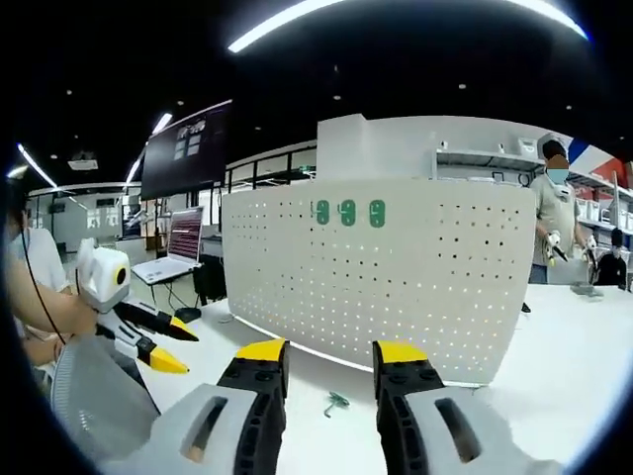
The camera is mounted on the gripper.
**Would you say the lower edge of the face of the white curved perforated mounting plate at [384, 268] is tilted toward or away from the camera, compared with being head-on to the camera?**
Away from the camera

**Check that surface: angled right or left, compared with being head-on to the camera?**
Left

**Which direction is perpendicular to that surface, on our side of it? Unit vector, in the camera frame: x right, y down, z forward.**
[-0.53, 0.09, -0.84]

